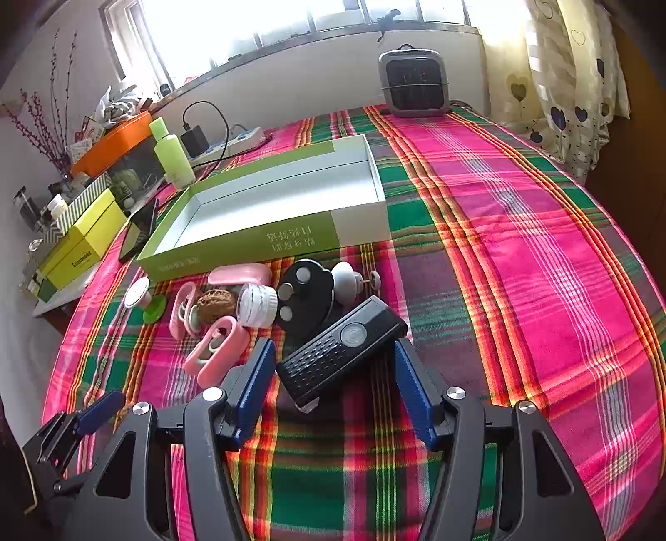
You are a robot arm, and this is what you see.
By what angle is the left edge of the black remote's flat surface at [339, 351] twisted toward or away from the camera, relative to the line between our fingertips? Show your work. Normal (right, down, forward): [-0.22, -0.62, -0.75]
Line between the fingertips: [1.00, 0.00, 0.01]
Result: 14 deg away
